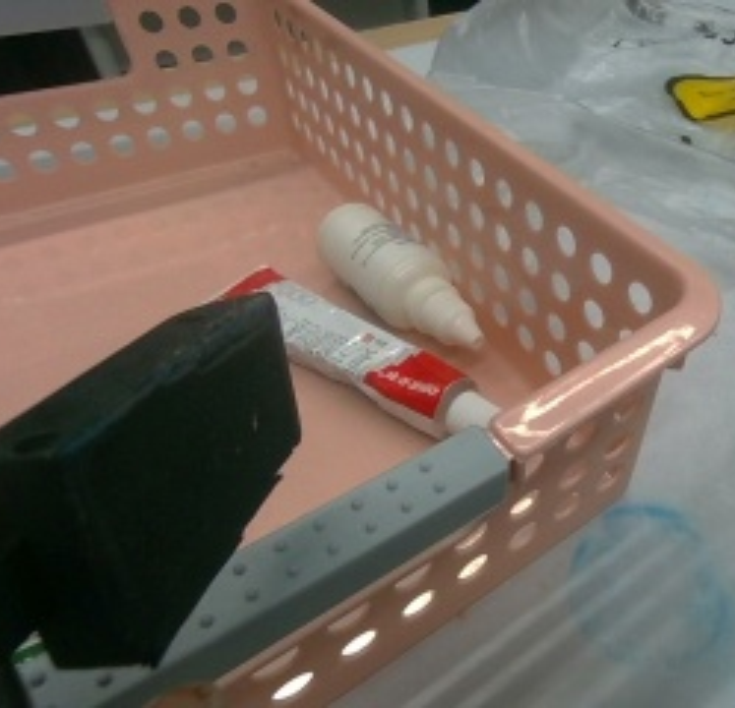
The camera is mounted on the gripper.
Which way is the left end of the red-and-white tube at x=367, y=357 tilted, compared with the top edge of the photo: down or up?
up
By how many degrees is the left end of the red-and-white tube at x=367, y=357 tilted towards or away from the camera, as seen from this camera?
43° away
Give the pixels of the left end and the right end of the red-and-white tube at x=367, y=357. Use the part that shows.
x=237, y=273 and x=484, y=432
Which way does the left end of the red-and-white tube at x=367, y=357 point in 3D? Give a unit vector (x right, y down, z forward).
[-0.62, -0.42, 0.66]
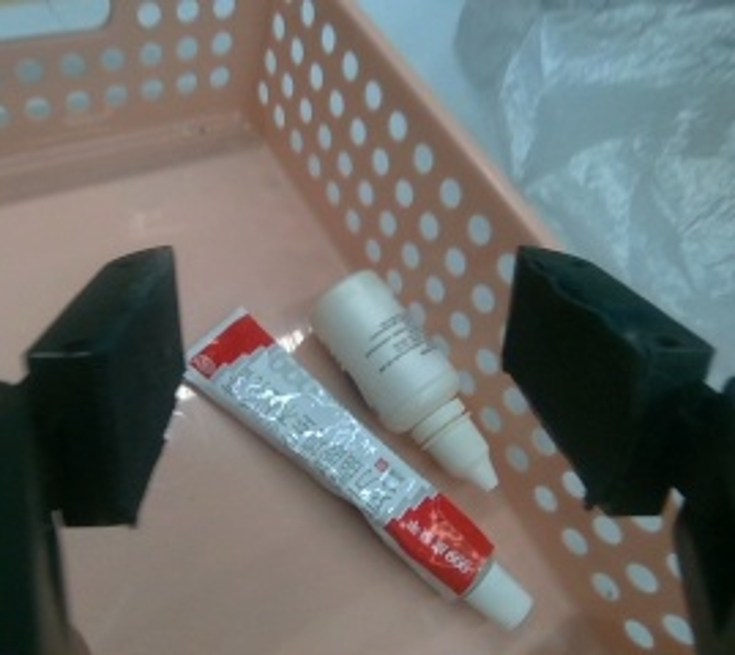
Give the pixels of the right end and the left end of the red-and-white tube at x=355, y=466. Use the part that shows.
x=523, y=619 and x=208, y=331
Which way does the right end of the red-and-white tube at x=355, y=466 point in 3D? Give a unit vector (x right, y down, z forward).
[0.75, 0.63, -0.20]
